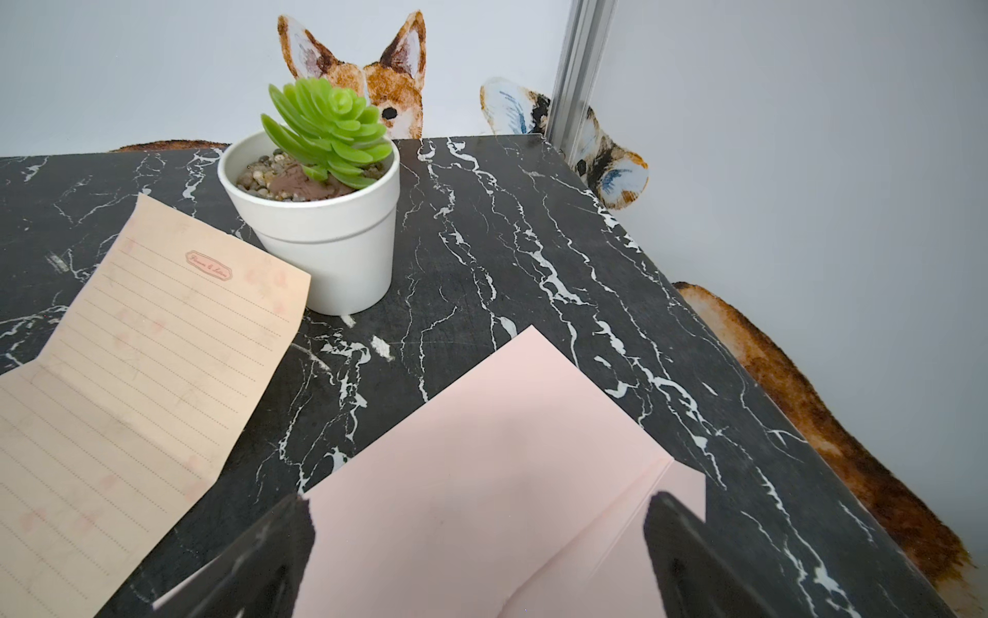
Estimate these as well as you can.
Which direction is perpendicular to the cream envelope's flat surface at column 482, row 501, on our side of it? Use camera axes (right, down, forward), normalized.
x=0.13, y=-0.65, z=-0.75
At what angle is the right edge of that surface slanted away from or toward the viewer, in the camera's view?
7° away from the viewer.
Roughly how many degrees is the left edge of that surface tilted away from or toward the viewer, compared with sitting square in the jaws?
6° toward the viewer.
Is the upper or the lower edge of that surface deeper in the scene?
The upper edge.
